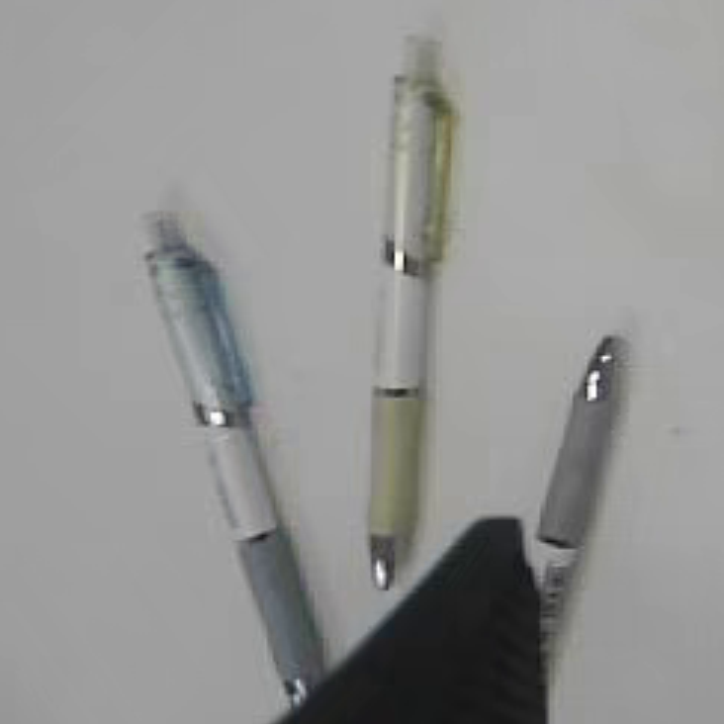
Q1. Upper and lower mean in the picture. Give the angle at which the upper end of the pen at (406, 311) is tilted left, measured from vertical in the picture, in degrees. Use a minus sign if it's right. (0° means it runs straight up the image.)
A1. -4

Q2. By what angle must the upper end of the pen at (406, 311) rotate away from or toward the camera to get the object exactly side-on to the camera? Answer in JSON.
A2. {"turn": "away", "degrees": 5}

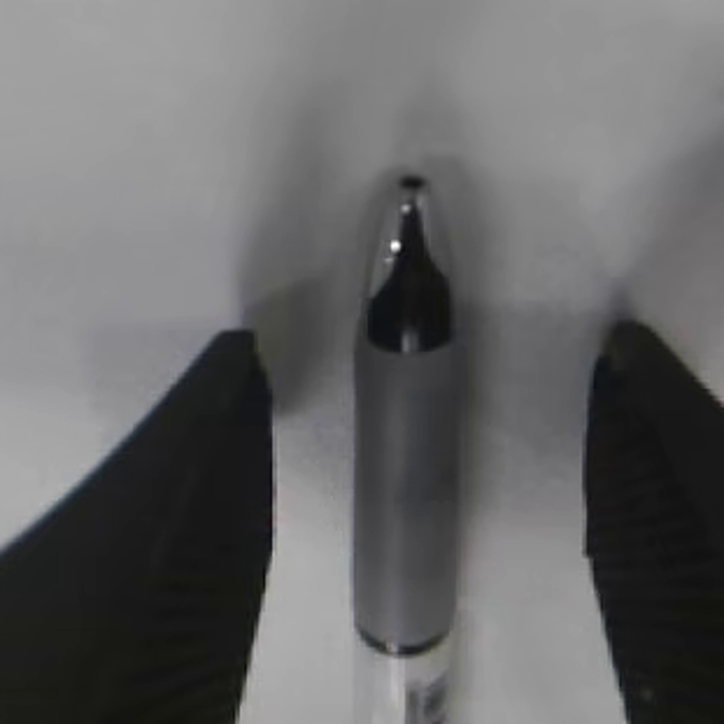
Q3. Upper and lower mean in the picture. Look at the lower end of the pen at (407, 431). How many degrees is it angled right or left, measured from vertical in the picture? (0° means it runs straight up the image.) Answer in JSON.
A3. {"direction": "none", "degrees": 0}

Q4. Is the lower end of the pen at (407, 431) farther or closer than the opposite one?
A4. farther

